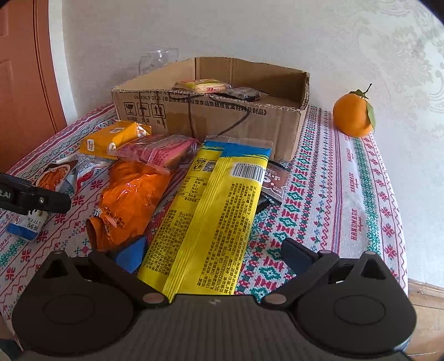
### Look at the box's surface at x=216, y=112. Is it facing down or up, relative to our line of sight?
down

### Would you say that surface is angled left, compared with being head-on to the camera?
yes

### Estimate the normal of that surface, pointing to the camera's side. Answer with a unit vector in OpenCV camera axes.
x=-0.36, y=0.63, z=-0.69

